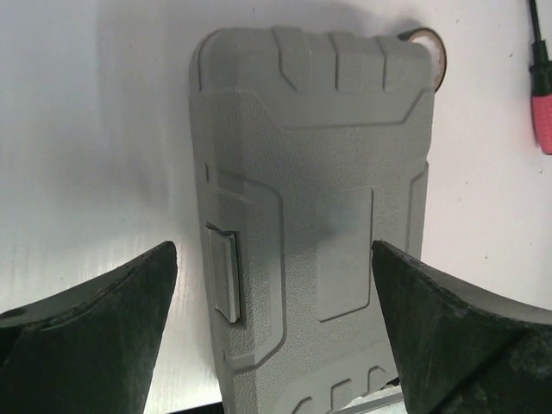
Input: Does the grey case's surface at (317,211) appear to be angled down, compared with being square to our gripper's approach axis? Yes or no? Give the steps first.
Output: Normal (right, down, forward): x=0.46, y=0.21, z=-0.86
Fingers: x=0.00, y=-0.77, z=0.64
Result: no
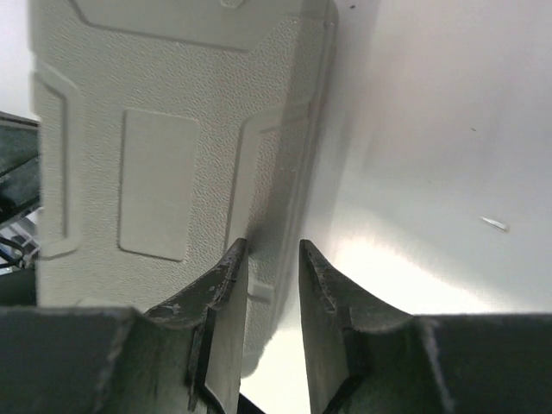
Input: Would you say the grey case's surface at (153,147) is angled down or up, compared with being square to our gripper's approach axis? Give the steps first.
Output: Normal (right, down, forward): x=-0.09, y=0.27, z=-0.96
Fingers: x=0.00, y=-0.78, z=0.63
Result: up
